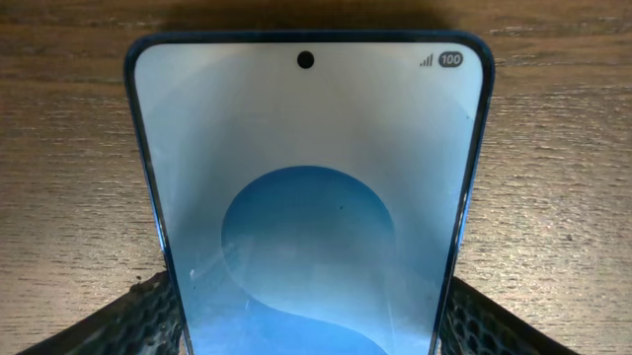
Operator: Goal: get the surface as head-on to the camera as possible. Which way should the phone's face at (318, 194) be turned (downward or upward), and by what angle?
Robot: Turn it 29° up
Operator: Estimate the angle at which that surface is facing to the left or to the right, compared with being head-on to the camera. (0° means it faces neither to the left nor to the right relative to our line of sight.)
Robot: 1° left
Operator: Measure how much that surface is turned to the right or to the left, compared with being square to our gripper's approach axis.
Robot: 1° left
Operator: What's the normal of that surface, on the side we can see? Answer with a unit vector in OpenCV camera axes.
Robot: x=-0.02, y=0.43, z=-0.90
